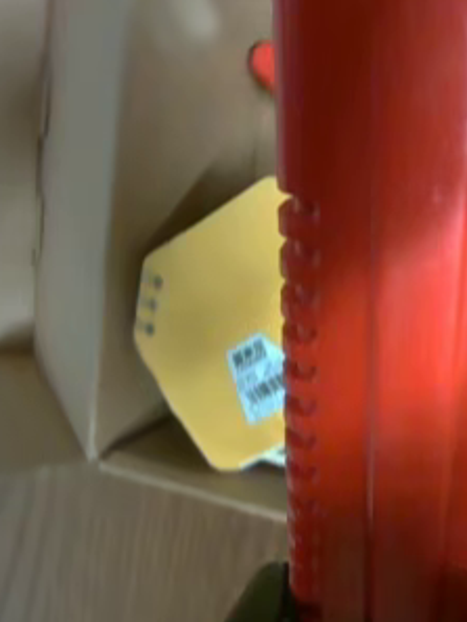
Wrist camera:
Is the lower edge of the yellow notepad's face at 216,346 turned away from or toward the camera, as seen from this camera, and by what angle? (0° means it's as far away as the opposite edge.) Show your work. Normal (right, down, forward): [-0.44, 0.07, -0.89]
Result: 7 deg away
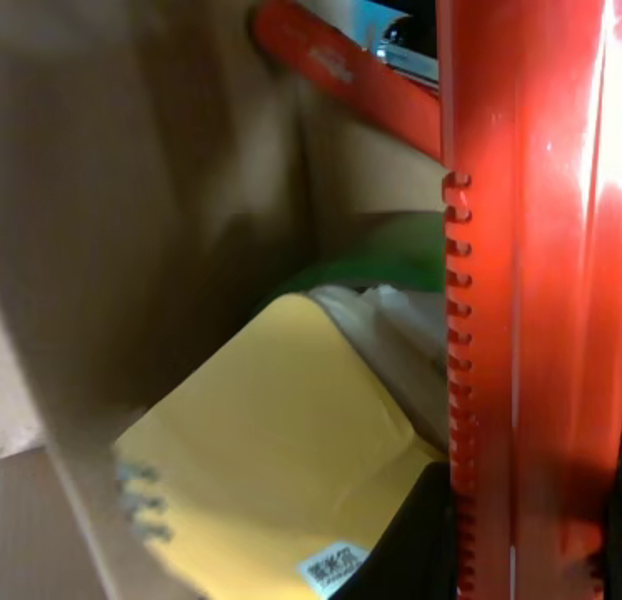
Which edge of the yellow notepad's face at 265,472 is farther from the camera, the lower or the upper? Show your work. Normal (right, down, forward): [-0.50, 0.20, -0.84]
Result: Lower
